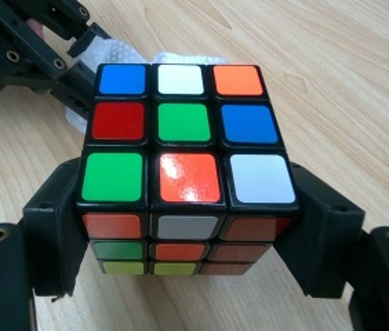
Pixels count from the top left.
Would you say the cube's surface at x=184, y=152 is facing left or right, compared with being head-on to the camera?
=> right
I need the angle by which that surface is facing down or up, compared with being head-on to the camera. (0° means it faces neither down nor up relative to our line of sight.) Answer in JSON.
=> {"direction": "up", "degrees": 35}
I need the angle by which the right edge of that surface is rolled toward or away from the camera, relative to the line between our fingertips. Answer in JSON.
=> {"direction": "away", "degrees": 1}
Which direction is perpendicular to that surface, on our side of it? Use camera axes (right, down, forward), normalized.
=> x=0.15, y=-0.54, z=-0.83
